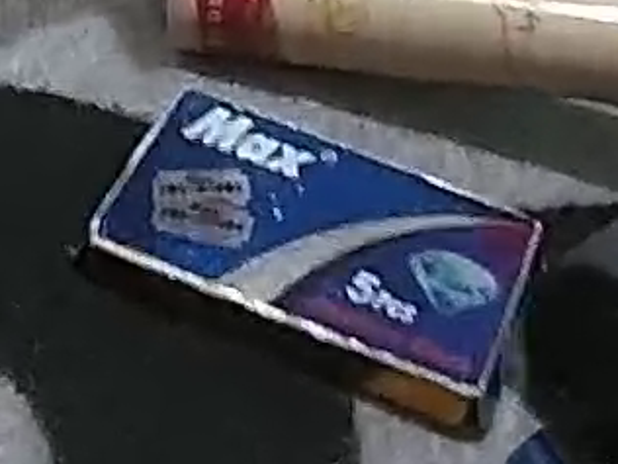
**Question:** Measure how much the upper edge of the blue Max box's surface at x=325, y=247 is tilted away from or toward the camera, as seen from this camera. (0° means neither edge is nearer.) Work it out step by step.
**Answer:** Normal (right, down, forward): (0.12, -0.60, -0.79)
Result: 37° away from the camera

